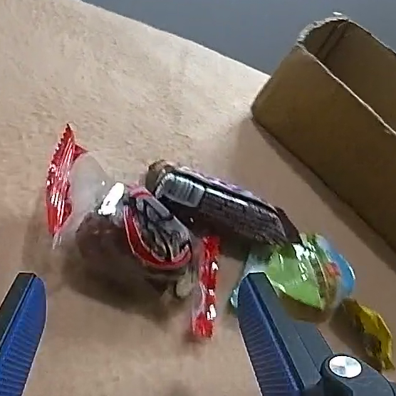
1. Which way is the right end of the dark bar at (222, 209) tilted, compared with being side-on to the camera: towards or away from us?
away from us
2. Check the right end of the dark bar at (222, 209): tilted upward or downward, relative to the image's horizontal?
downward
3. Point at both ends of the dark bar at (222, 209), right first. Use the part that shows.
(297, 245) and (146, 173)
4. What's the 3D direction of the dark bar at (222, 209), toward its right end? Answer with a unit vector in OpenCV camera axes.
[0.87, 0.41, 0.27]
